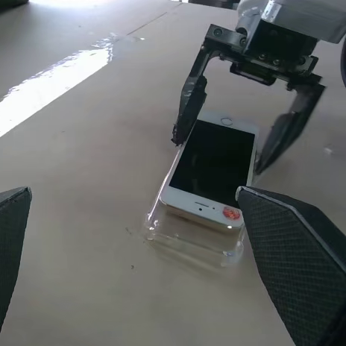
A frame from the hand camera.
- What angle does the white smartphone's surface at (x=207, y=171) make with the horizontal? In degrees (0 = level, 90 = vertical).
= 3°.
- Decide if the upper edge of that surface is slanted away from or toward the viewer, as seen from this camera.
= Away.
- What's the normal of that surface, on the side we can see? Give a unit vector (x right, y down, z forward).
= [0.16, -0.69, -0.70]
